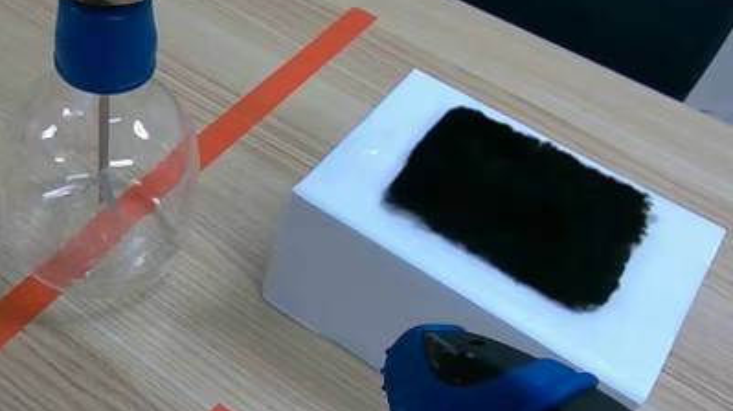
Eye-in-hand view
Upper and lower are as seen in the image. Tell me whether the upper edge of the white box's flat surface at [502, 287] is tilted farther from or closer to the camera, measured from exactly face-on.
Farther
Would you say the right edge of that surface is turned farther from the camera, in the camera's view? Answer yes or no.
Yes
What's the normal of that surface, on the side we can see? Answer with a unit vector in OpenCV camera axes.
x=0.24, y=-0.63, z=-0.74
